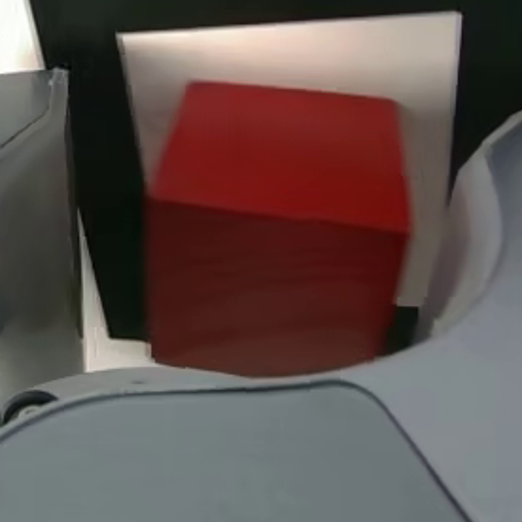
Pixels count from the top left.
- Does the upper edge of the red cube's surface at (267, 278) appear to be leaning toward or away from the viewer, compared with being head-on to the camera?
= toward the viewer
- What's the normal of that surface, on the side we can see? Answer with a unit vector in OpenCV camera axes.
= (-0.08, 0.60, -0.80)
